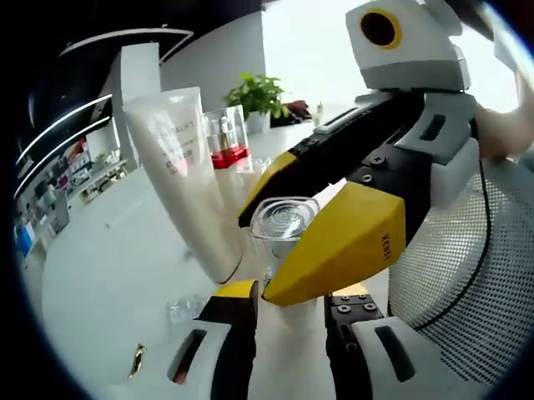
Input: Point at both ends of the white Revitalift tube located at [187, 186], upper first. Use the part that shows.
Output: [163, 88] and [231, 278]
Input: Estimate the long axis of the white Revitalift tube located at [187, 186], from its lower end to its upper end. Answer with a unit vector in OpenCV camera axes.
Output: x=-0.20, y=-0.88, z=-0.43
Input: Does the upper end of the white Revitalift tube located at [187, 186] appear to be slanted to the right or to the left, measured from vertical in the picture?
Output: left
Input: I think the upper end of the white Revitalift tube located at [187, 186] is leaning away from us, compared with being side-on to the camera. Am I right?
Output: no
